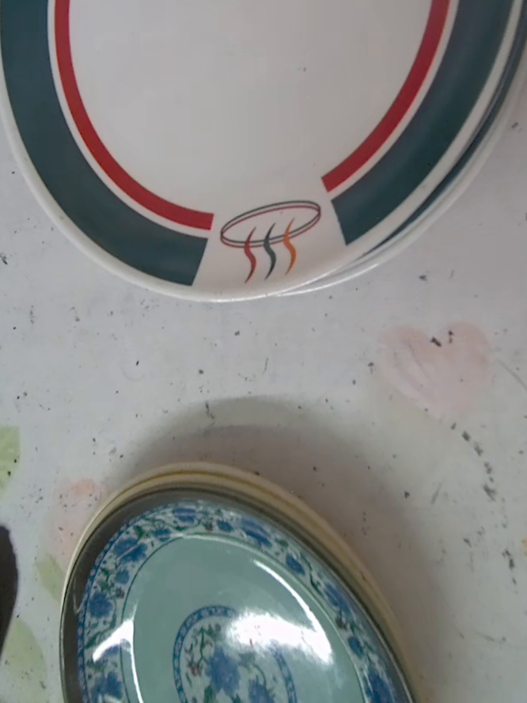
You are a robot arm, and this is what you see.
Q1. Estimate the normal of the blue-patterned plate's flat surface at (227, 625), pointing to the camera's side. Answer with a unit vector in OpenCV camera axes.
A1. (-0.45, 0.20, -0.87)

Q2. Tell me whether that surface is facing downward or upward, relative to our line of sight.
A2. down

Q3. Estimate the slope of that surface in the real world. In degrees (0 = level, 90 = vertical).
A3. 4°

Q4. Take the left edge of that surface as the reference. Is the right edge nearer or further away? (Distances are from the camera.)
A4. nearer

